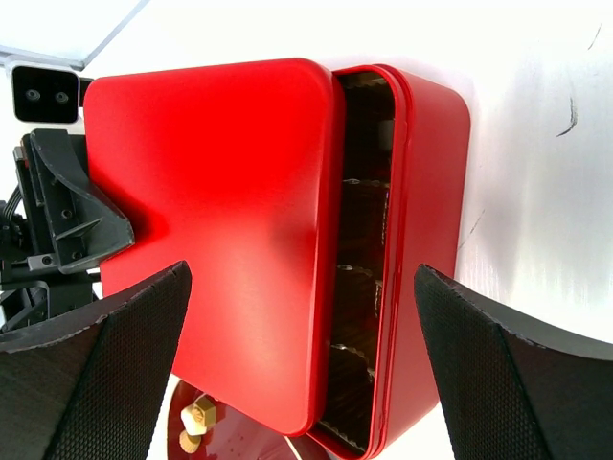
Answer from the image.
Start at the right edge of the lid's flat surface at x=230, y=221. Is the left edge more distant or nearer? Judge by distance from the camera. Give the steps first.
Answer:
Normal (right, down, forward): (-0.53, 0.16, -0.83)
Result: more distant
